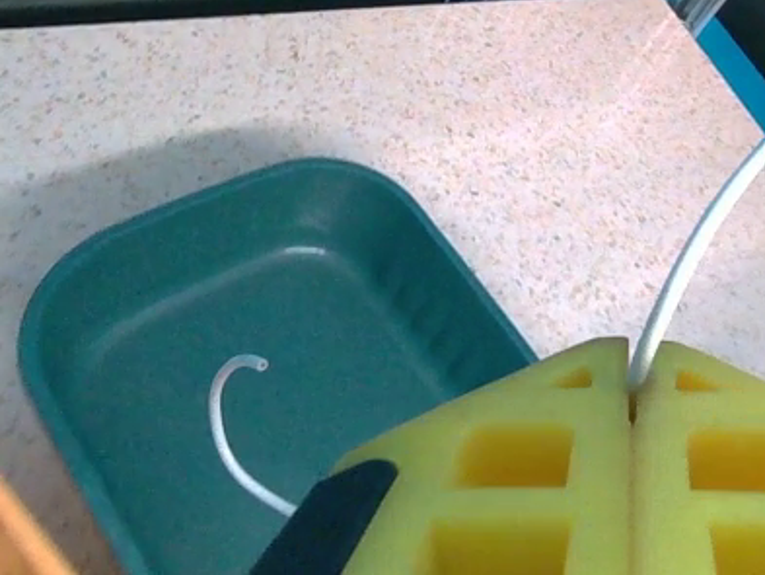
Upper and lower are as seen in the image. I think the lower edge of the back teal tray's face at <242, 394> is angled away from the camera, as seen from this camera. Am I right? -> Nope
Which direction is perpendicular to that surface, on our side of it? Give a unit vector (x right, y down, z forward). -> [0.26, -0.44, -0.86]
